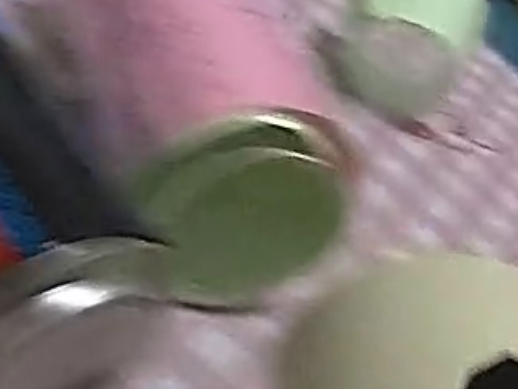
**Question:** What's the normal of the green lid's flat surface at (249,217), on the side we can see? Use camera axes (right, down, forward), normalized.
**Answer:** [0.32, 0.68, -0.66]

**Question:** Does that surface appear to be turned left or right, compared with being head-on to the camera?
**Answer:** Right

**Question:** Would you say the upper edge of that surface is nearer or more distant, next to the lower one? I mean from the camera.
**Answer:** Nearer

